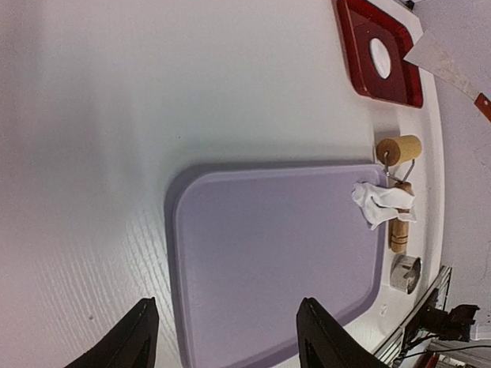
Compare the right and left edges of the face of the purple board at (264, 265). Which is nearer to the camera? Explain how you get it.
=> Normal (right, down, forward): [0.54, 0.05, -0.84]
Result: left
